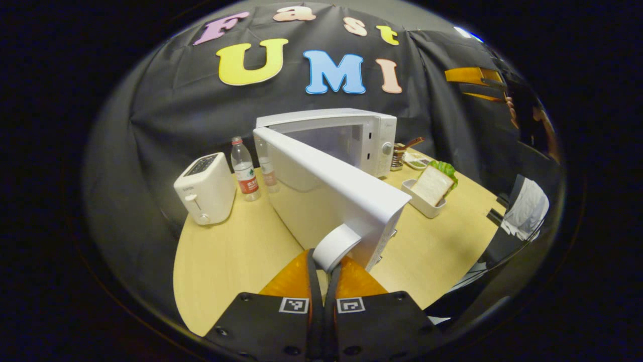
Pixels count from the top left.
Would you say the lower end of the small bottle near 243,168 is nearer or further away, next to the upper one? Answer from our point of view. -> further away
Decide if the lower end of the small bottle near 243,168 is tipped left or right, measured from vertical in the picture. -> right
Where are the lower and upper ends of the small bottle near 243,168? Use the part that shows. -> 254,200 and 236,136
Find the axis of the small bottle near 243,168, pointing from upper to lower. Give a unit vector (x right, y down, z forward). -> x=0.11, y=0.92, z=0.38
